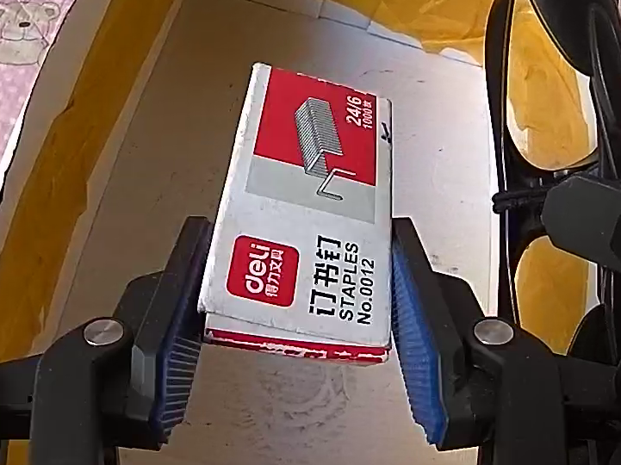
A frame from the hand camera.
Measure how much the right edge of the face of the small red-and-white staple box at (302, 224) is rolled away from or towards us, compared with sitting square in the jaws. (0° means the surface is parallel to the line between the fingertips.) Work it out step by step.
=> Normal (right, down, forward): x=0.29, y=-0.45, z=-0.84
Line between the fingertips: x=1.00, y=0.00, z=0.04
Result: 15° away.
